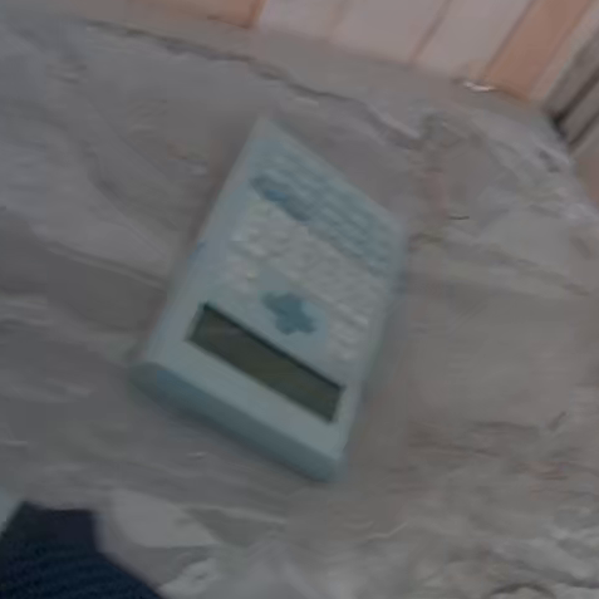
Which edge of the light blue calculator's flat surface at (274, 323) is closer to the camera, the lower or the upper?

The lower edge

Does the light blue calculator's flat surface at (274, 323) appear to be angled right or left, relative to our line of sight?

Right

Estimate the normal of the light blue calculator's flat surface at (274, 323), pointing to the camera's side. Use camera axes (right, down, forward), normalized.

[0.47, -0.58, -0.67]

